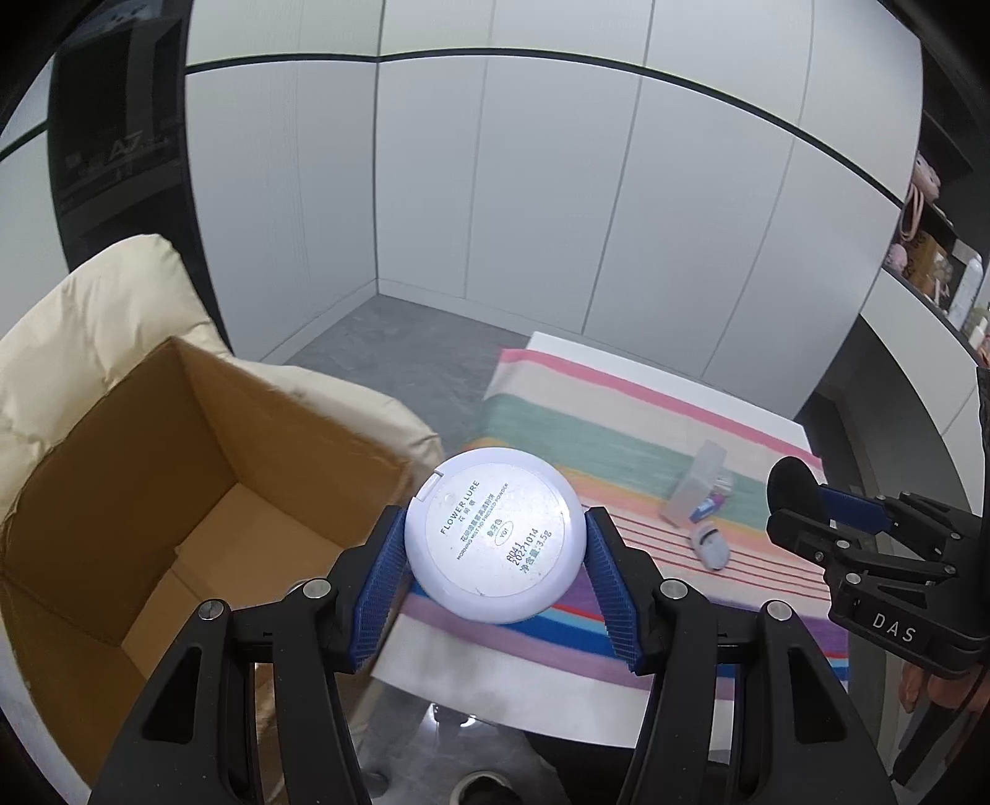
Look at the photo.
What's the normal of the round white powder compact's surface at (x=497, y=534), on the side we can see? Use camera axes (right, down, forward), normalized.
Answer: x=-0.02, y=-0.57, z=-0.82
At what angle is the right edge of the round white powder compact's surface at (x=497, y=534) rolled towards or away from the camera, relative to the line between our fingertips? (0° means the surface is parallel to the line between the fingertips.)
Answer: Towards the camera by 2°.
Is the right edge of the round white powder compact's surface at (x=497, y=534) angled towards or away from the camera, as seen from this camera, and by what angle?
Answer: 0°.
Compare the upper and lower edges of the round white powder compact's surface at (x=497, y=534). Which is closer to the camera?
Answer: The lower edge.
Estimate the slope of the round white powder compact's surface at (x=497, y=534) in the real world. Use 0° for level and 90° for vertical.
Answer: 14°.
